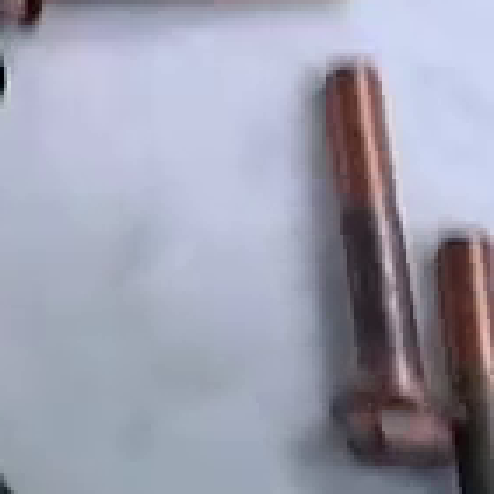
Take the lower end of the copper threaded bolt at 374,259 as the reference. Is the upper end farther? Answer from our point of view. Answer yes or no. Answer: yes
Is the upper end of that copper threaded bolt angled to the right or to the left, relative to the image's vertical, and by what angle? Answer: 7 degrees left
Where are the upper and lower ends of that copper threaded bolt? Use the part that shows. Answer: 348,64 and 400,464
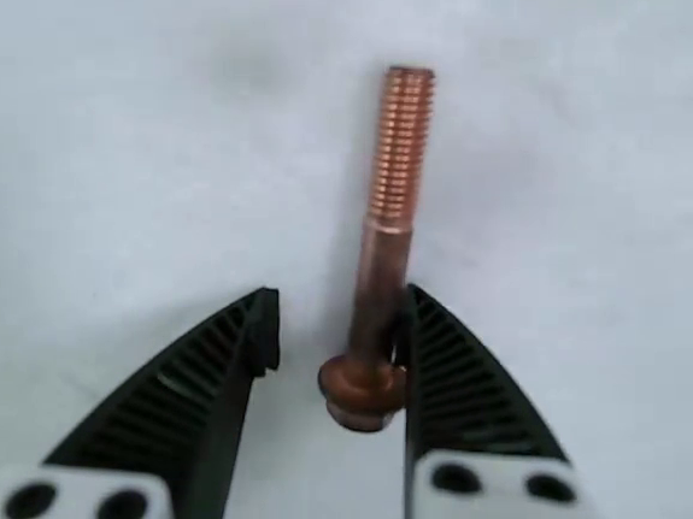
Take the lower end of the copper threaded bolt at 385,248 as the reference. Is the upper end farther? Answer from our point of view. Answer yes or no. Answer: no
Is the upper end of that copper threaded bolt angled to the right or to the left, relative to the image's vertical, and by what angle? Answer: 9 degrees right
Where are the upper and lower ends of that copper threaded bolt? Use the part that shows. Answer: 414,67 and 355,430
